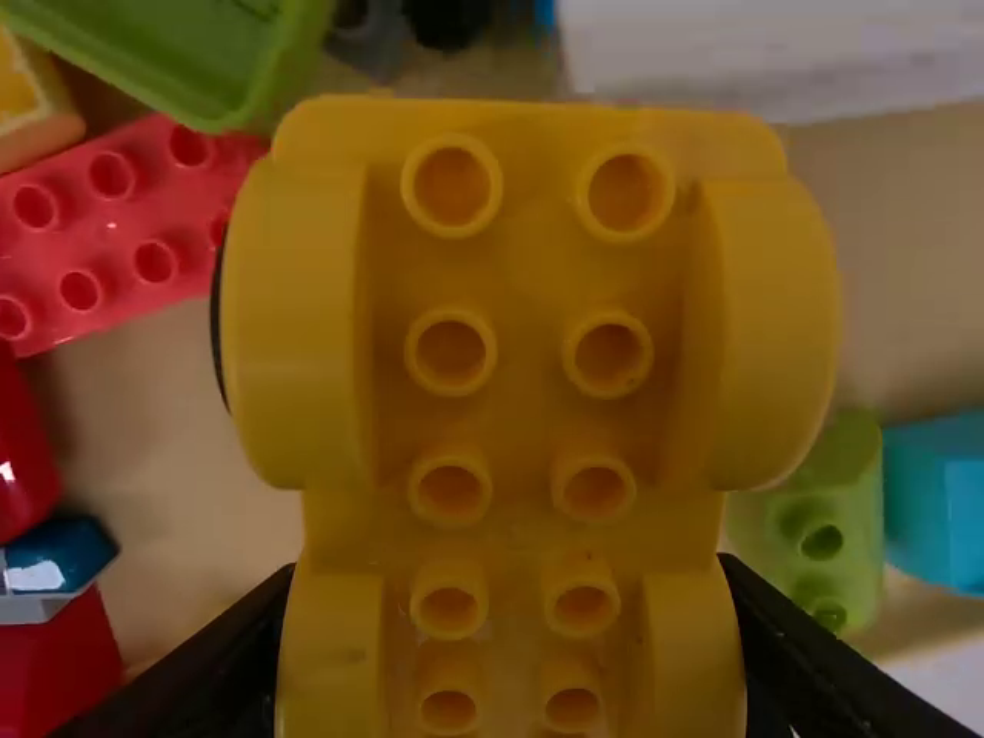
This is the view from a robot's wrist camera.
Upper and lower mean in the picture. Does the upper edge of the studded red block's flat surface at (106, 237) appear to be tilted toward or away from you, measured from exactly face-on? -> toward me
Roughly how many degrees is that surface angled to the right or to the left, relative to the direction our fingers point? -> to the left by 1°
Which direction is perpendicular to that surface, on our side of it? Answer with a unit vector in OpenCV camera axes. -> (-0.04, 0.30, -0.95)
